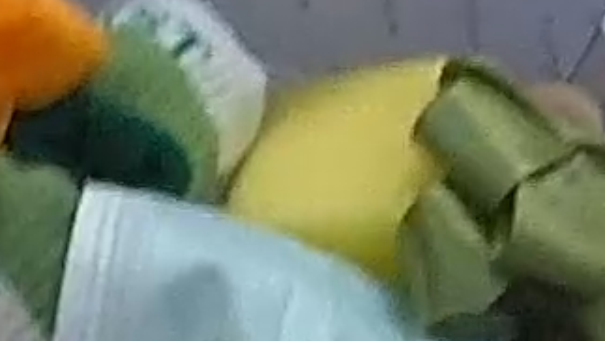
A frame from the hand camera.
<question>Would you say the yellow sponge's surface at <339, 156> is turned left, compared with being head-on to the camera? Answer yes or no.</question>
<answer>Yes.</answer>
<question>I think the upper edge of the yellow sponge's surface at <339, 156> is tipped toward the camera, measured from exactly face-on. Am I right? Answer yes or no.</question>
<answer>No.</answer>
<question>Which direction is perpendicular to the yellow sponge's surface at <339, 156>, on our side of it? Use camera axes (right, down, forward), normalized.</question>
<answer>[-0.37, -0.79, -0.49]</answer>
